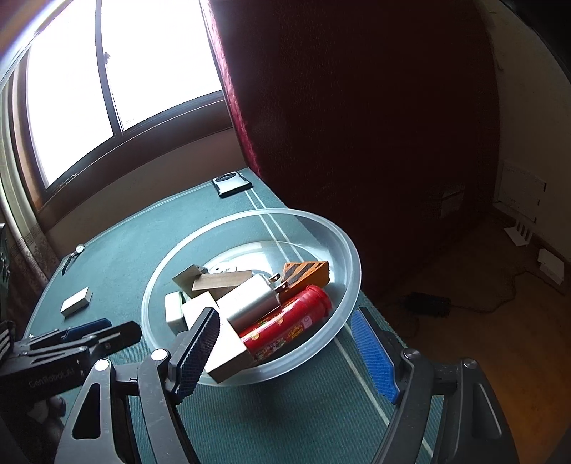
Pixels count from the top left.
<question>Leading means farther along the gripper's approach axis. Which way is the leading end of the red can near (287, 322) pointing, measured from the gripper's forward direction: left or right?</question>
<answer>Right.</answer>
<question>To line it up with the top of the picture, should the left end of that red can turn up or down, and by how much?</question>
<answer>Turn it up by 37°.</answer>
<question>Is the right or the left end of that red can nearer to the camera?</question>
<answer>The left end.</answer>
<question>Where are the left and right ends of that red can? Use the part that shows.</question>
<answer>(248, 350) and (325, 291)</answer>
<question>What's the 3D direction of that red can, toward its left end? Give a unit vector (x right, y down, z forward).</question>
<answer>(-0.77, 0.47, -0.43)</answer>
